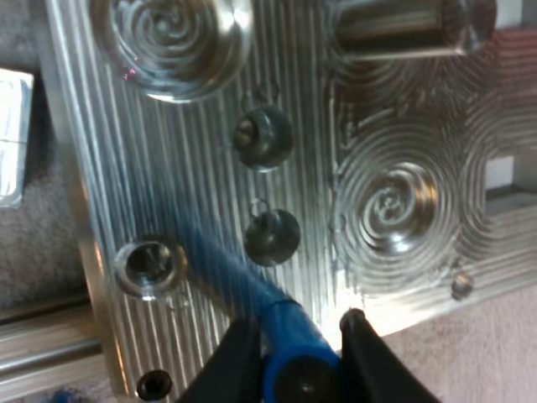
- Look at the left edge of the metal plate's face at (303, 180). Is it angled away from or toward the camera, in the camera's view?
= Toward the camera
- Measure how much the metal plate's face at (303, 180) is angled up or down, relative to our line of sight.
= Down by 13°
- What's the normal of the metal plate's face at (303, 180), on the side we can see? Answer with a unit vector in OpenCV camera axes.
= (0.38, 0.24, -0.89)
